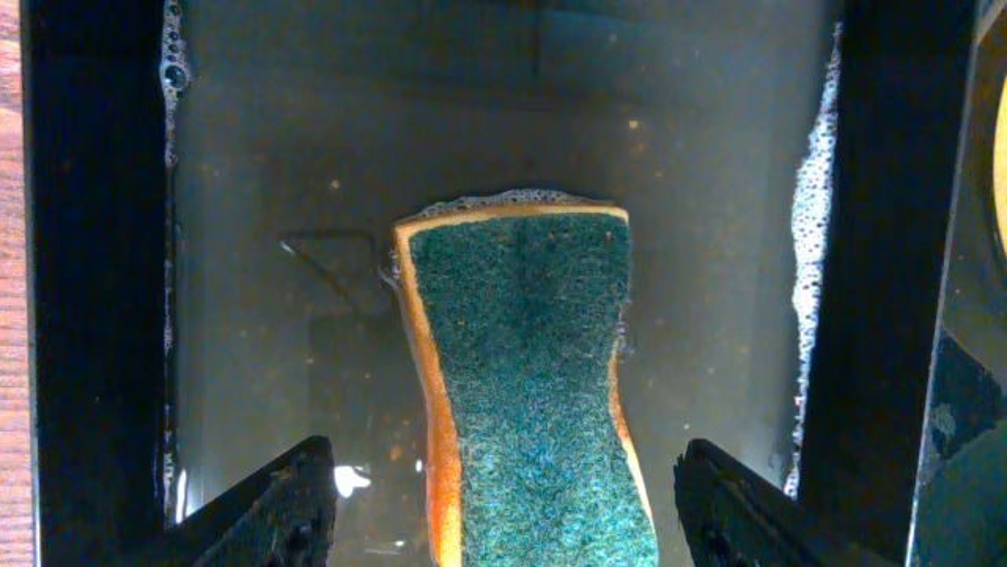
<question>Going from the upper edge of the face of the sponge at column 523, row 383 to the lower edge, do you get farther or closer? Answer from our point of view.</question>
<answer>Farther.</answer>
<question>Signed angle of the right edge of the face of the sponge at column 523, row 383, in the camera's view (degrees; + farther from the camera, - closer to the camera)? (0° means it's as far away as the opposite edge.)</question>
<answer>10</answer>
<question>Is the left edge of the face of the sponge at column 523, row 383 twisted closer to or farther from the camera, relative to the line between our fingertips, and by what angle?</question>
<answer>8° closer.</answer>
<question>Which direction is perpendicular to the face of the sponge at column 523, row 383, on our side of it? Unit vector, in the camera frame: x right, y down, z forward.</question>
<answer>[0.12, 0.08, -0.99]</answer>
